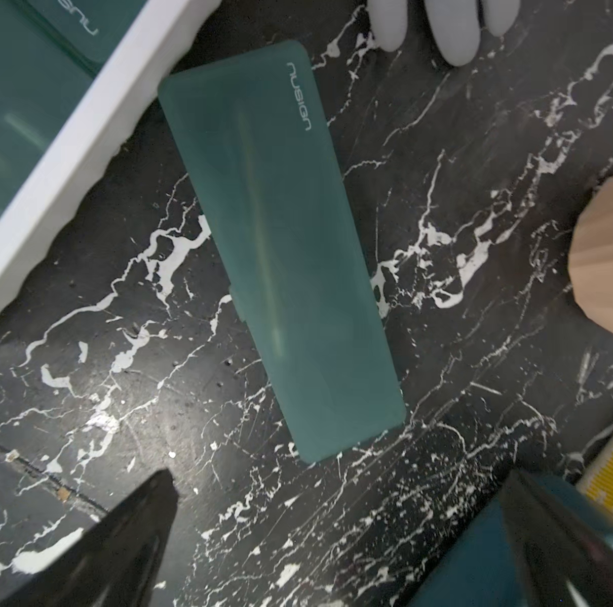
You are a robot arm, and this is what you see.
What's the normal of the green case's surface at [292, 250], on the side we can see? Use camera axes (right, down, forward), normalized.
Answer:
(0.09, 0.25, -0.96)
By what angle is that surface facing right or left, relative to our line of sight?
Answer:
Right by 3°.
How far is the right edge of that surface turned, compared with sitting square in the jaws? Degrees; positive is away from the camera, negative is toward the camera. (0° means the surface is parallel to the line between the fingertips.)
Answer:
11
